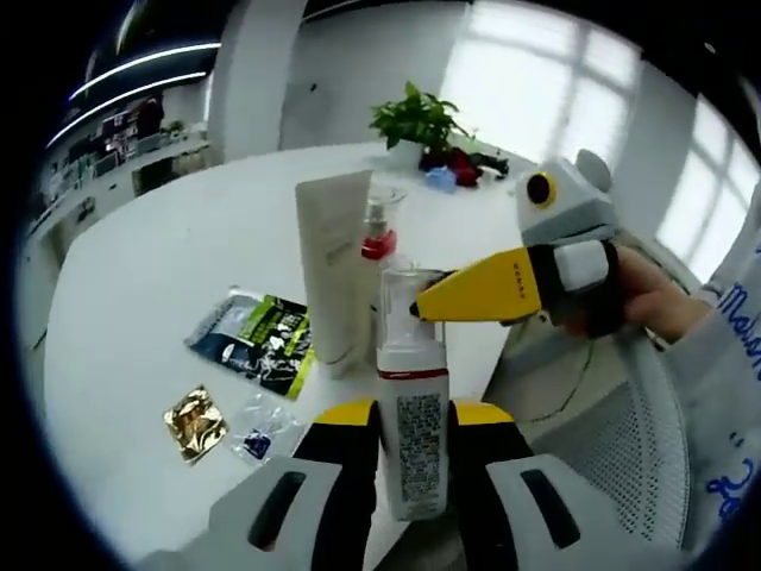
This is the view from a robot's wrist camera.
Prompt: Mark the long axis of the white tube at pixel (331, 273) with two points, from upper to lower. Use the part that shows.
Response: (329, 171) and (341, 375)

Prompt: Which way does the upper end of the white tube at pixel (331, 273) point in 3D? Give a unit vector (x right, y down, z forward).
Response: (0.06, -0.78, -0.62)

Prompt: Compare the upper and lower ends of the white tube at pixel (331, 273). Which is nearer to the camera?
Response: The upper end.

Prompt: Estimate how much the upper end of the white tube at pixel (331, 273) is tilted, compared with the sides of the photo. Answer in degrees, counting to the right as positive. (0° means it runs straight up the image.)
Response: -3

